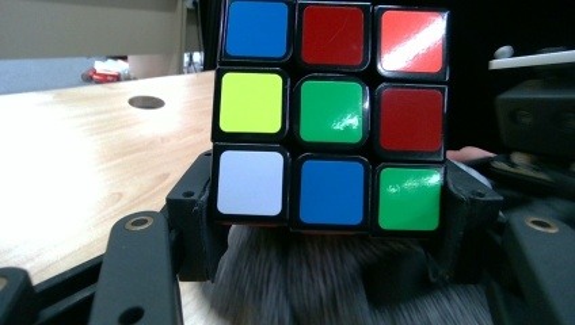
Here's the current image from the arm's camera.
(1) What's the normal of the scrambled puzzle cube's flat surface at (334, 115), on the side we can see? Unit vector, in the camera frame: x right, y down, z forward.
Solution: (-0.04, -0.01, -1.00)
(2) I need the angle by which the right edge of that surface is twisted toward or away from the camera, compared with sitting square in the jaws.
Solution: 3° toward the camera.
